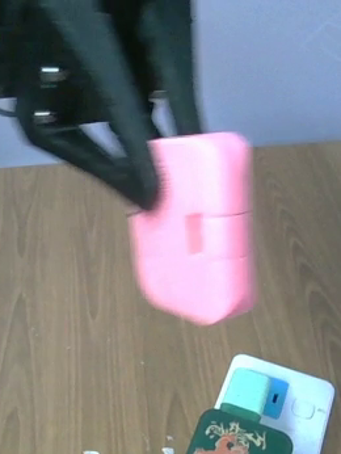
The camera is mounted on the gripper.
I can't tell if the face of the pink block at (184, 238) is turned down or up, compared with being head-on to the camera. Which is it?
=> Down
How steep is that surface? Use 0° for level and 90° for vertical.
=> 74°
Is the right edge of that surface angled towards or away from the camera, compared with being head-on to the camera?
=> Towards
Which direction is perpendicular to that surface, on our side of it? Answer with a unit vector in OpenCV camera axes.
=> [-0.76, 0.17, -0.63]
